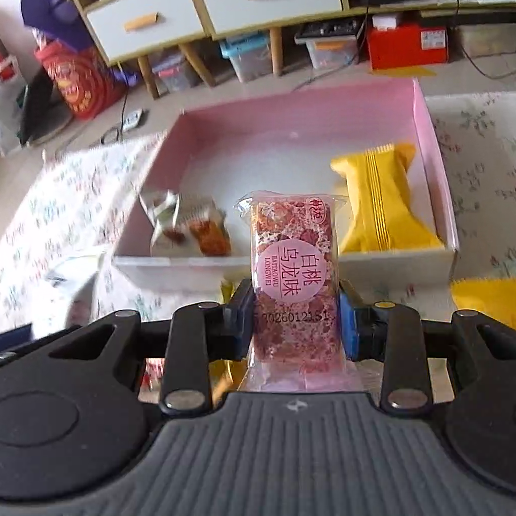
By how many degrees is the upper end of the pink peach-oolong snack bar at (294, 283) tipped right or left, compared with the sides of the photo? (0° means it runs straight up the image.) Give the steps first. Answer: Ends: upper (287, 191); lower (301, 373)
Result: left by 4 deg
